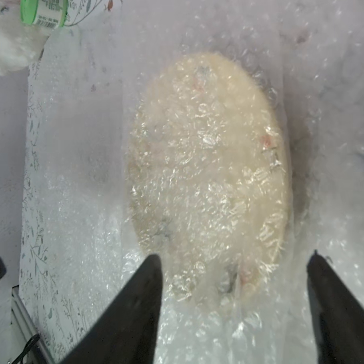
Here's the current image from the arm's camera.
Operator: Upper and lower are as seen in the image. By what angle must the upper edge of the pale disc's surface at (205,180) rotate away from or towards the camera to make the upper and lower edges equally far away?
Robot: turn it away from the camera by 9°
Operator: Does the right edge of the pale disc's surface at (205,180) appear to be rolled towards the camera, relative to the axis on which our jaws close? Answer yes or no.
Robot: yes
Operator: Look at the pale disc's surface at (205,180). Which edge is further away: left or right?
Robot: left
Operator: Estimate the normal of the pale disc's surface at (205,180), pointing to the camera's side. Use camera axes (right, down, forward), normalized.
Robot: [-0.75, 0.10, -0.65]
